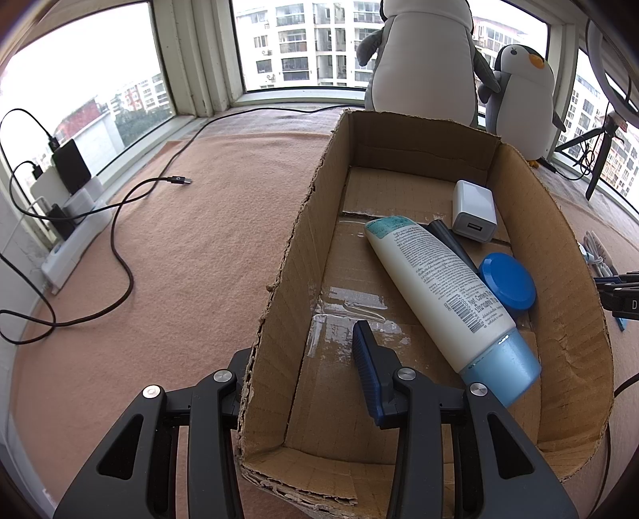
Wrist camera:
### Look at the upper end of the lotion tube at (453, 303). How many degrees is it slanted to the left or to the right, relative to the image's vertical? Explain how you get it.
Ends: upper (375, 216); lower (518, 398)
Result: 38 degrees to the left

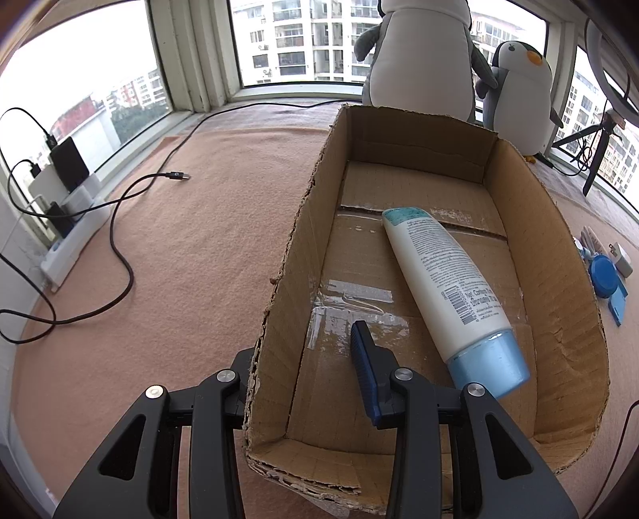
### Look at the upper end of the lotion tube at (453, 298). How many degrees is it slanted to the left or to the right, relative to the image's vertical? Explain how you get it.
Ends: upper (392, 204); lower (500, 397)
Result: 29 degrees to the left

